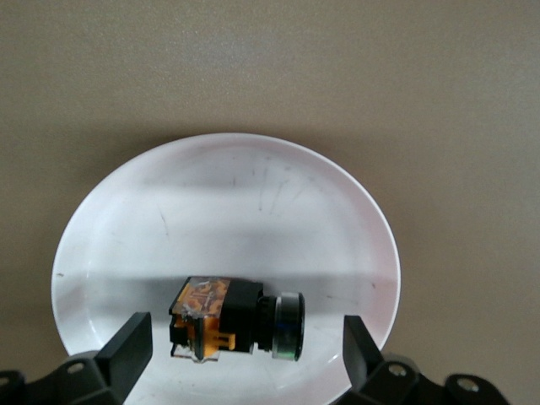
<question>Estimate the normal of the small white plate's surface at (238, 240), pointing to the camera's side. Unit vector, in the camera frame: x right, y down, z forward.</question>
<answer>(0.09, 0.28, -0.95)</answer>
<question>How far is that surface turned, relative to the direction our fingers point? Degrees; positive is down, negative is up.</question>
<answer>10</answer>
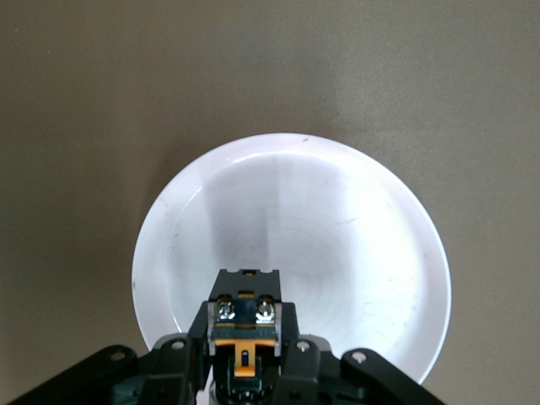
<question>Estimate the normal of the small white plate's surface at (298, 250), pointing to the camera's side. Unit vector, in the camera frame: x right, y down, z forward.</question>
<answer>(-0.14, 0.12, -0.98)</answer>
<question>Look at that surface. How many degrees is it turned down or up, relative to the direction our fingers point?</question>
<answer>0°</answer>
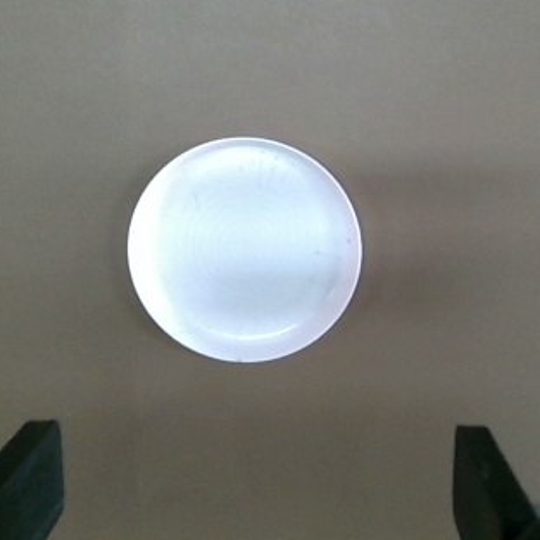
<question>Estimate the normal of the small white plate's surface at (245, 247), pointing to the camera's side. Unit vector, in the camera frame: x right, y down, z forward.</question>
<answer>(-0.04, 0.29, -0.96)</answer>
